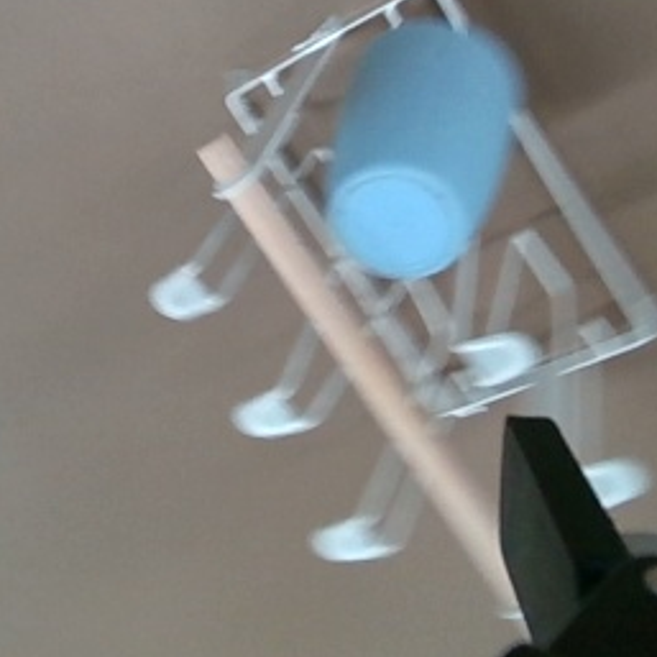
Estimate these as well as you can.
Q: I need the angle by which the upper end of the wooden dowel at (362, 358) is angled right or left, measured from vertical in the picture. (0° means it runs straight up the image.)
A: Left by 35 degrees
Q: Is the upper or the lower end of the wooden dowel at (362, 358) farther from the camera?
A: Lower
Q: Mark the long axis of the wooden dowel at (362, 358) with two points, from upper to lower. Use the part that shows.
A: (209, 141) and (536, 604)
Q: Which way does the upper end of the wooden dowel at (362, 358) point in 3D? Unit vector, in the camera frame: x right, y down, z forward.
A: [-0.54, -0.75, -0.39]
